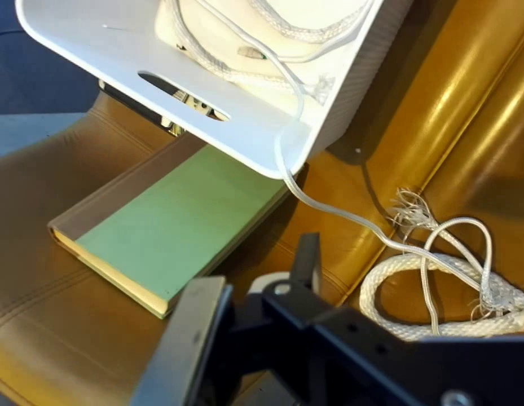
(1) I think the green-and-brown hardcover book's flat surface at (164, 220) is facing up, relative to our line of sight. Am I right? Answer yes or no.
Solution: yes
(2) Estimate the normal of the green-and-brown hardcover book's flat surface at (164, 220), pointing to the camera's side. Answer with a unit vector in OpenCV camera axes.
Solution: (0.08, -0.62, -0.78)
